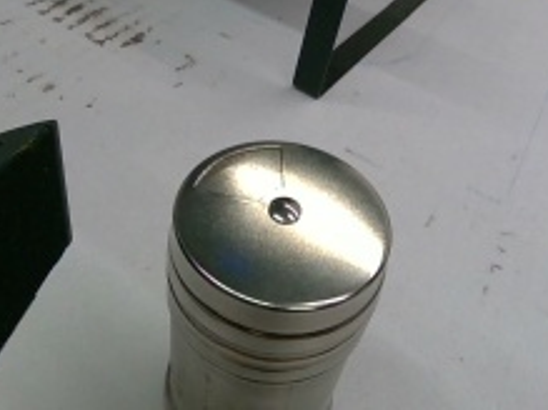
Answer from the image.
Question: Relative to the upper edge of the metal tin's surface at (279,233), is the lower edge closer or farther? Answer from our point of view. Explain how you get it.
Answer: Normal (right, down, forward): [0.10, -0.62, -0.78]
Result: closer

